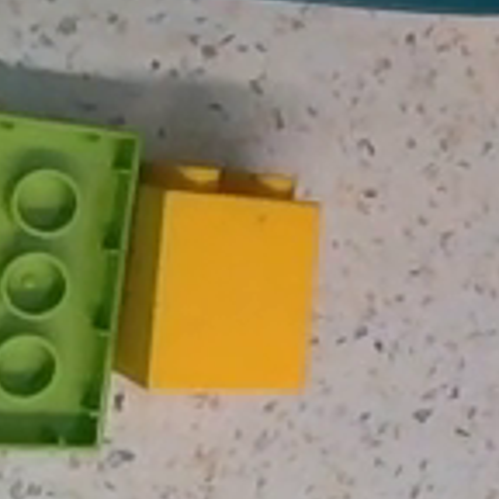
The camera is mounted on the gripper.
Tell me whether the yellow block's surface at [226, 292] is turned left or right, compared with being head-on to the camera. Right
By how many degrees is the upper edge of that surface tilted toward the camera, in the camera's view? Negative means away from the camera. 8
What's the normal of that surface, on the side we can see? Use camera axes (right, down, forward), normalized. x=0.35, y=0.10, z=-0.93
